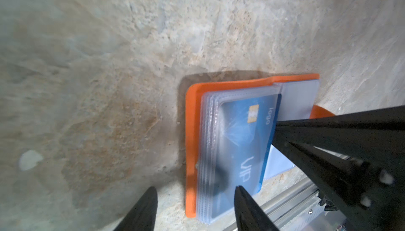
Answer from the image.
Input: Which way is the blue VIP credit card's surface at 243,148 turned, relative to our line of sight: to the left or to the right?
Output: right
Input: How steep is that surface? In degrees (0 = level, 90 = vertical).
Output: 2 degrees
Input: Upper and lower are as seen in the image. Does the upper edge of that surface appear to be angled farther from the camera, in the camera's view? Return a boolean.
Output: false
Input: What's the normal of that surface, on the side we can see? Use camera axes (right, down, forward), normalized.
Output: x=0.51, y=0.32, z=-0.80
